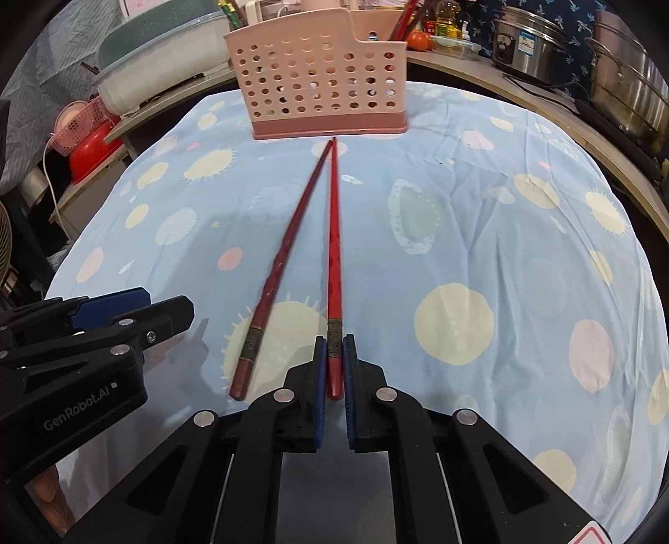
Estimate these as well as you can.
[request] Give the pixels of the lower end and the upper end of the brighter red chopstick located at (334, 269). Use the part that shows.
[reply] (335, 400) and (334, 138)
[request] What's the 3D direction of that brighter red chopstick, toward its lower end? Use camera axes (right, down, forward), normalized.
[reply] (0.00, 0.81, -0.59)
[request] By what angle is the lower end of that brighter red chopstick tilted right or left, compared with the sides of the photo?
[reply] 0°
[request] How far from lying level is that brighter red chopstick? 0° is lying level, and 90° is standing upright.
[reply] 2°
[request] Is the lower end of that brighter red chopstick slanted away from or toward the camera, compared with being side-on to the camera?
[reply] Toward the camera
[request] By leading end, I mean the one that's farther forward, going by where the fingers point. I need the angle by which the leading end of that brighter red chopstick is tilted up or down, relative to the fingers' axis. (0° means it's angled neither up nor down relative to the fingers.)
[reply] 41° up
